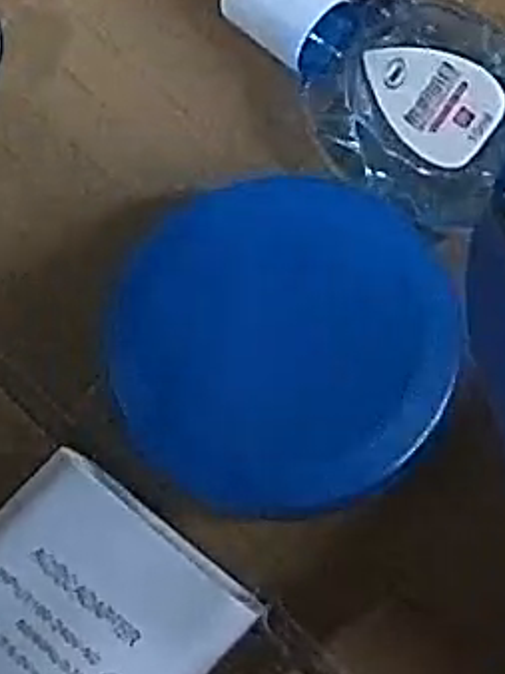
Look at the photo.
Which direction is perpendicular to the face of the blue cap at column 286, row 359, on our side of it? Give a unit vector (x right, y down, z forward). (-0.05, -0.22, -0.97)
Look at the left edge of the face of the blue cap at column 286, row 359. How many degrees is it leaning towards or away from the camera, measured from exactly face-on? Away from the camera by 1°.
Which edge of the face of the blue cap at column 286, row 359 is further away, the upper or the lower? The upper edge.
